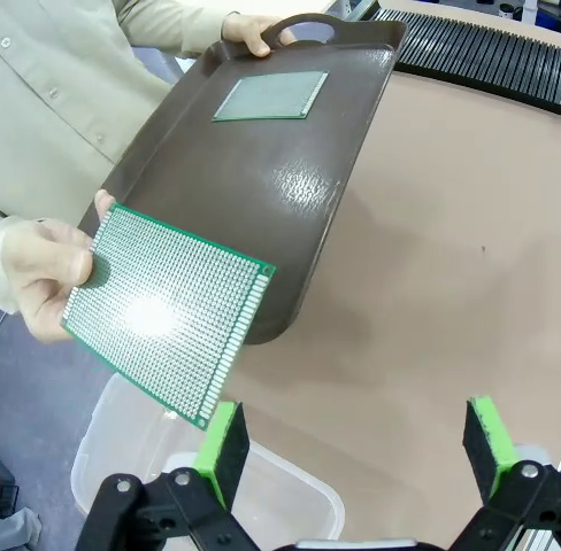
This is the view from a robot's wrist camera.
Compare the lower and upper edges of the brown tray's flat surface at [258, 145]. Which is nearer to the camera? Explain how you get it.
Normal (right, down, forward): x=-0.38, y=-0.41, z=-0.83
Result: The lower edge.
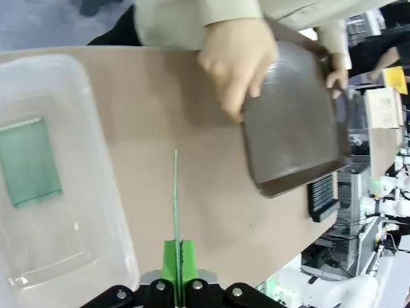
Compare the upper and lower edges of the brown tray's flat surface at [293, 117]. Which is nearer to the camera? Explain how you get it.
Normal (right, down, forward): x=0.60, y=-0.09, z=-0.80
Result: The lower edge.
